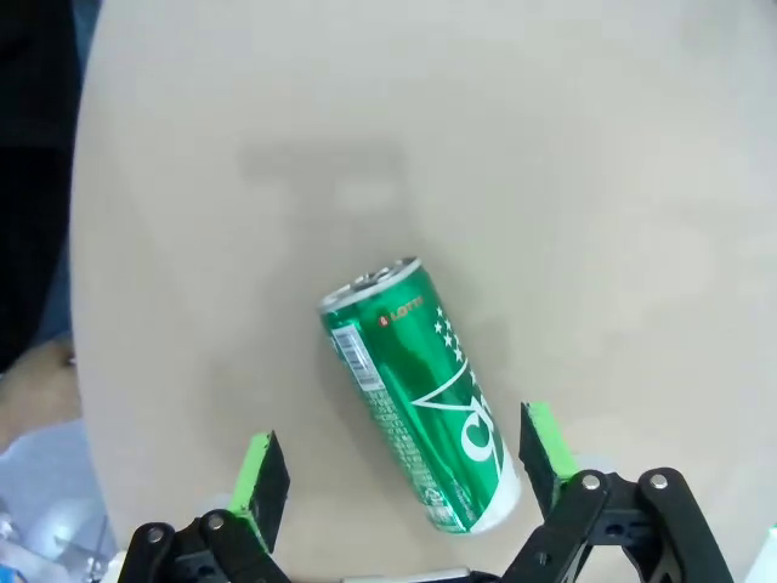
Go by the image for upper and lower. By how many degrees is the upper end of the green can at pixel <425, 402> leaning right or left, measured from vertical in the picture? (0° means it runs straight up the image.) 28 deg left
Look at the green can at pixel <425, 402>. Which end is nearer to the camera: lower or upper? Upper
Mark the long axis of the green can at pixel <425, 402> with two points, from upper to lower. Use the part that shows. <360, 276> and <491, 527>
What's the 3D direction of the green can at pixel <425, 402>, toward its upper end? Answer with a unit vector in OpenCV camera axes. (-0.45, -0.88, -0.14)
